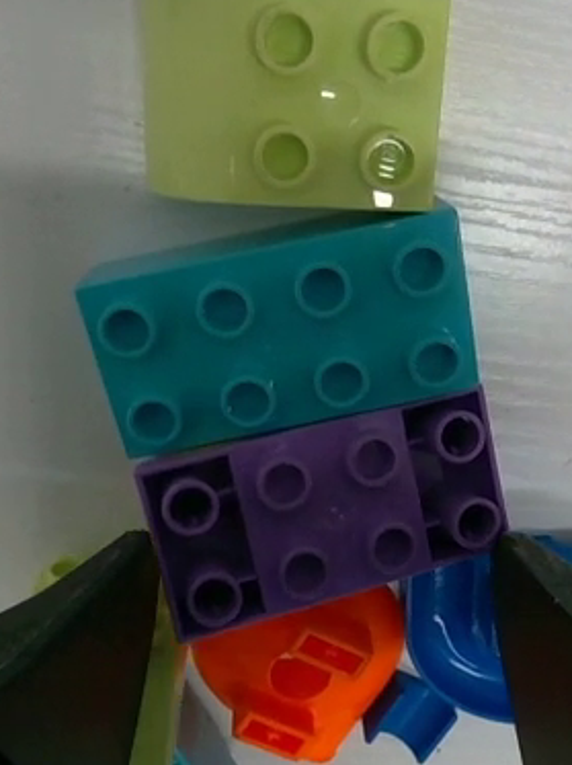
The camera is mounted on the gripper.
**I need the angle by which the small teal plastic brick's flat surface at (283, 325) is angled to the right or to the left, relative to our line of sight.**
0°.

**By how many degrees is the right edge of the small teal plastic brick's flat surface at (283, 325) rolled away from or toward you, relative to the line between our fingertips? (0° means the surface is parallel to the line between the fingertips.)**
Away by 3°.

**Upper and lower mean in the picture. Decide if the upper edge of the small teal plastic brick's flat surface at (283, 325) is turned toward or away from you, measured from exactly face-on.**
Toward.

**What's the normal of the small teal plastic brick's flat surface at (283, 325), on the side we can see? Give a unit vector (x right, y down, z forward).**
[0.01, 0.31, -0.95]

